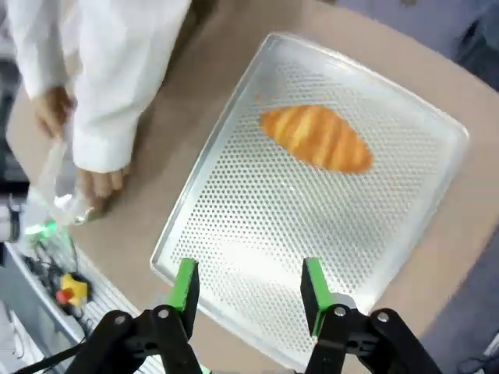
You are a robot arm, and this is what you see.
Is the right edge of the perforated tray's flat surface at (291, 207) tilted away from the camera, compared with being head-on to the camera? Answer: nope
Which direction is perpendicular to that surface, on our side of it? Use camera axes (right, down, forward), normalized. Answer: [-0.36, -0.01, -0.93]
